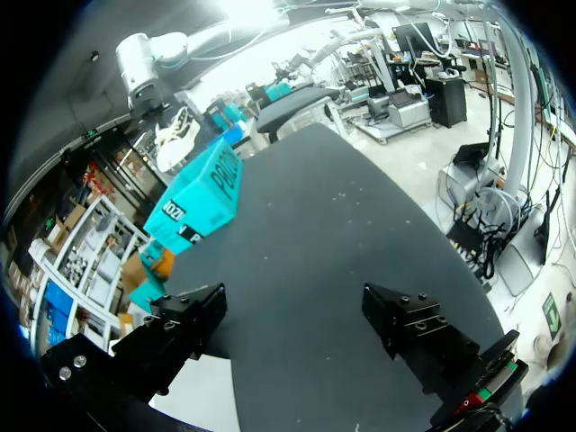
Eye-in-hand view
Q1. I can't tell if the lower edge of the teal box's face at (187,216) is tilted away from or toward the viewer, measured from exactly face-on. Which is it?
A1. away

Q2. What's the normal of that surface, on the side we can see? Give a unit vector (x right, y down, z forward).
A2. [0.16, 0.60, -0.78]

